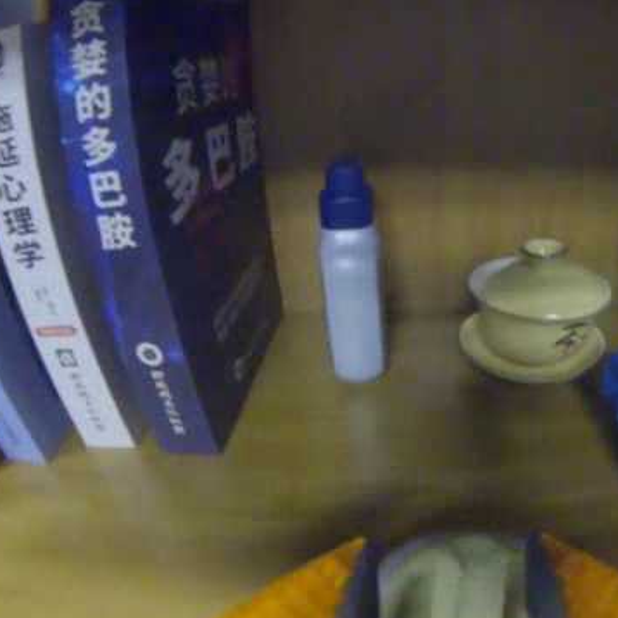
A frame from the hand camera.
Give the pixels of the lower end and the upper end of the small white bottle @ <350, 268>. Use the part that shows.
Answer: <356, 381> and <347, 156>
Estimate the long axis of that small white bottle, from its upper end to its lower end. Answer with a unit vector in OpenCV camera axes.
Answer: x=0.07, y=0.96, z=0.28
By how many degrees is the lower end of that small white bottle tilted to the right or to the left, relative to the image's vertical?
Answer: 2° right
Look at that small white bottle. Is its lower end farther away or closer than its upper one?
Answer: farther away
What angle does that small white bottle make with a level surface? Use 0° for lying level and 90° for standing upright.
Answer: 78°
